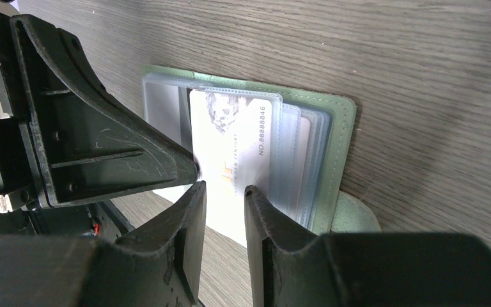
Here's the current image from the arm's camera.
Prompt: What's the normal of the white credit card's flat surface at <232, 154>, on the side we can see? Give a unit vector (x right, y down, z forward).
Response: x=-0.57, y=0.28, z=-0.77

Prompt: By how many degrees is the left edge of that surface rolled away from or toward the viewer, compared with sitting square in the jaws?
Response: away by 38°

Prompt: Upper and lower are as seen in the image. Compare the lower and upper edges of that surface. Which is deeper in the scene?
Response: lower

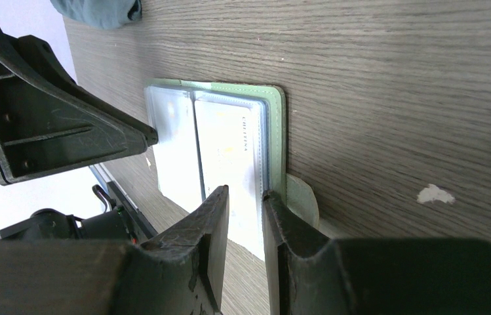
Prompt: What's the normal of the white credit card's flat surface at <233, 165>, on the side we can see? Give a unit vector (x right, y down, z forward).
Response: x=-0.75, y=0.26, z=-0.61

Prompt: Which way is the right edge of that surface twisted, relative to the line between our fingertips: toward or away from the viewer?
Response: toward

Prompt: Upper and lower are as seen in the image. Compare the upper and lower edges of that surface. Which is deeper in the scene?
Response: lower

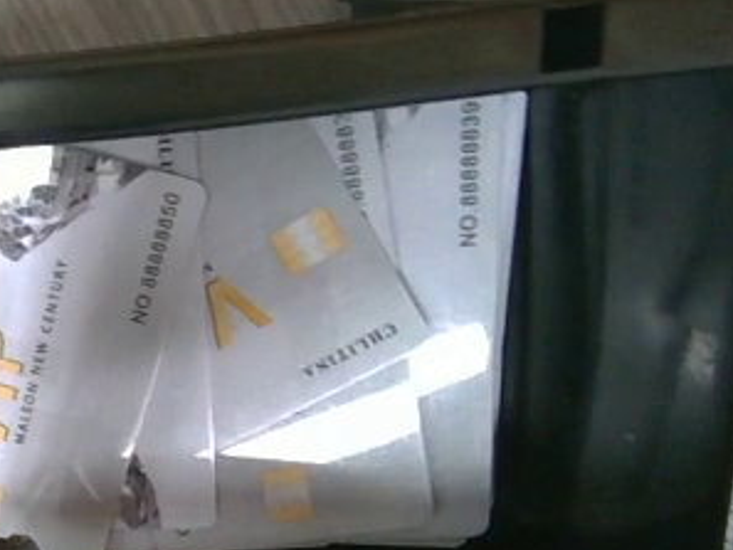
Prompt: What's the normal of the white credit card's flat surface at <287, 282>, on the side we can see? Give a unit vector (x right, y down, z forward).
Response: x=0.31, y=0.22, z=-0.93

